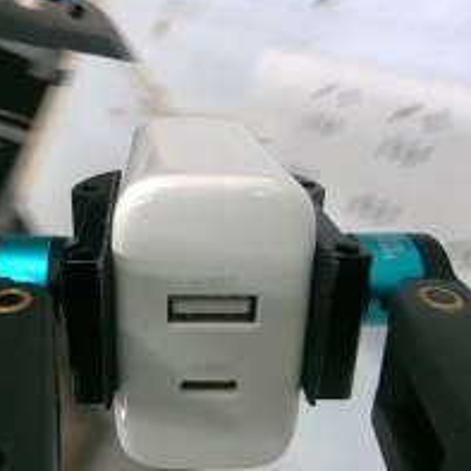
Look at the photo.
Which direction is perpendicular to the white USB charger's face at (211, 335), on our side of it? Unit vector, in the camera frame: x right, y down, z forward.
x=0.15, y=0.31, z=-0.94
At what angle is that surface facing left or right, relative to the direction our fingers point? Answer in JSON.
{"direction": "left", "degrees": 2}
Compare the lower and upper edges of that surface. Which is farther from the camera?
The lower edge.
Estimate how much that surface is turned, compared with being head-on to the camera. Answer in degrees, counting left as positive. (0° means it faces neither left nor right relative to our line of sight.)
-6
